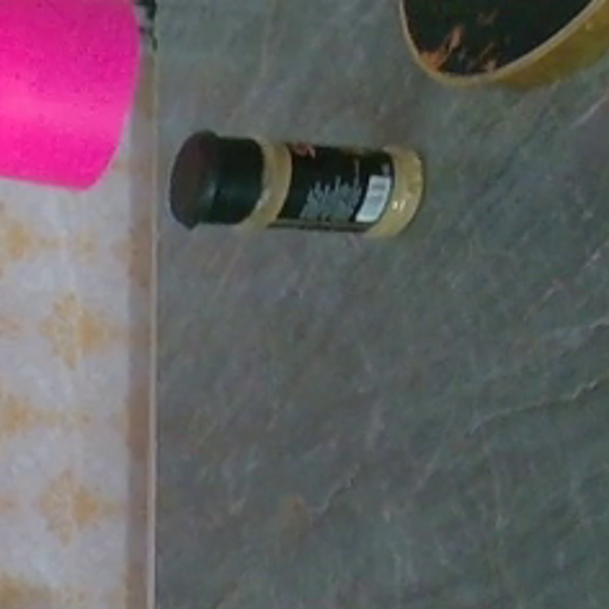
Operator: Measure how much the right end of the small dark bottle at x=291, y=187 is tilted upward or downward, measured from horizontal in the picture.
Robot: Down by 4°
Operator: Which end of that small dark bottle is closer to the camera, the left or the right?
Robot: Left
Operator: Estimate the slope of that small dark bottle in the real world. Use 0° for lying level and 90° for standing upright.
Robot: 89°
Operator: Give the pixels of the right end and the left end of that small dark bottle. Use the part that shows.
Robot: x=421, y=197 and x=170, y=178
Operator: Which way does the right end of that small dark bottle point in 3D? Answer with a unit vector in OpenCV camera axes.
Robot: x=0.85, y=0.10, z=0.52
